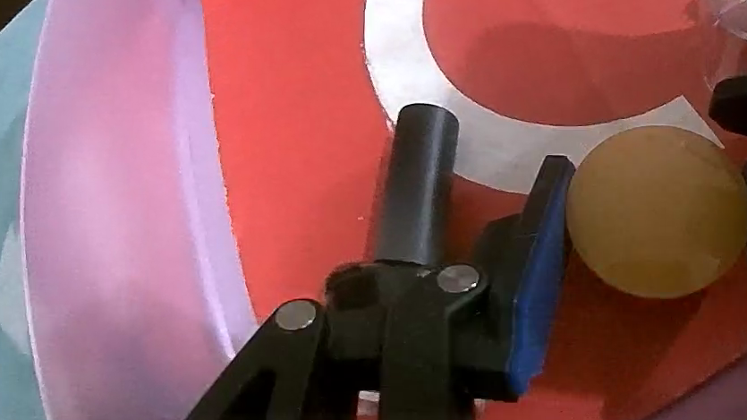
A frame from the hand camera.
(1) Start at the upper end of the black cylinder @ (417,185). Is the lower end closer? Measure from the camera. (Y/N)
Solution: Y
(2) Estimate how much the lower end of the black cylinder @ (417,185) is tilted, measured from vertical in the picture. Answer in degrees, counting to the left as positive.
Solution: 7
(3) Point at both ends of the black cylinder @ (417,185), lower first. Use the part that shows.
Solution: (409,267) and (428,104)
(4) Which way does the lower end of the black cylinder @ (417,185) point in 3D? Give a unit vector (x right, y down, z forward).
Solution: [-0.16, 0.93, -0.34]
